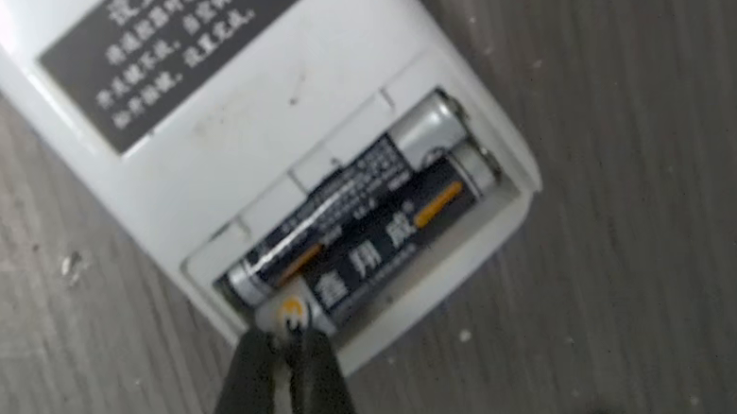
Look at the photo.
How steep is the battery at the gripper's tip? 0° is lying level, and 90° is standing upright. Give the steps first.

Ends: left (232, 299); right (455, 104)
Axis, right to left (right, down, forward): (-0.78, 0.62, 0.01)
Up: (0.21, 0.42, -0.88)
Result: 5 deg.

